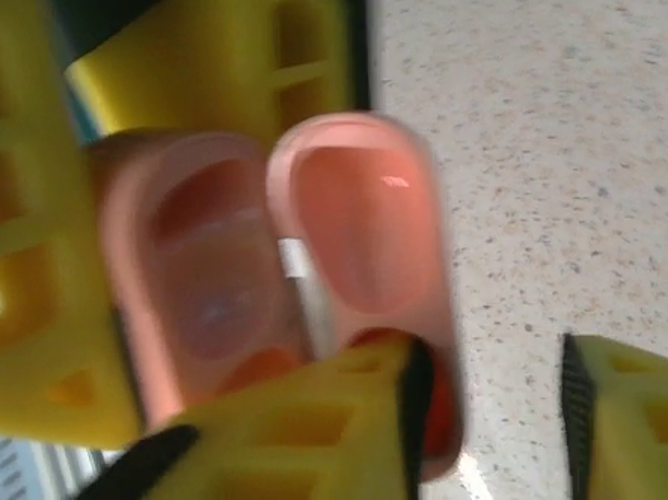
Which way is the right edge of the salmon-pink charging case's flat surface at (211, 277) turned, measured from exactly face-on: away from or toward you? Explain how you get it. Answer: Normal (right, down, forward): [0.63, 0.00, -0.77]
Result: away
